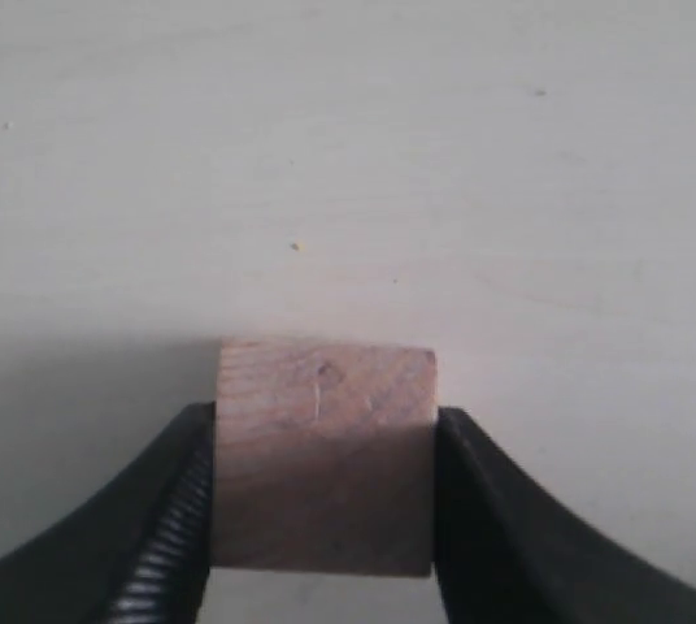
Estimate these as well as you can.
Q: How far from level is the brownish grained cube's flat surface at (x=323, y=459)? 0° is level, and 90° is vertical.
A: 3°
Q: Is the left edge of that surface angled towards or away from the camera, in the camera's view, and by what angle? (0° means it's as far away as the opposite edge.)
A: 1° towards
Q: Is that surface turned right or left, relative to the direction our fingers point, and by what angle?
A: 1° right
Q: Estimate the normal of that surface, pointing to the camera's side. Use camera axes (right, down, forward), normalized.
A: (0.05, -0.06, -1.00)
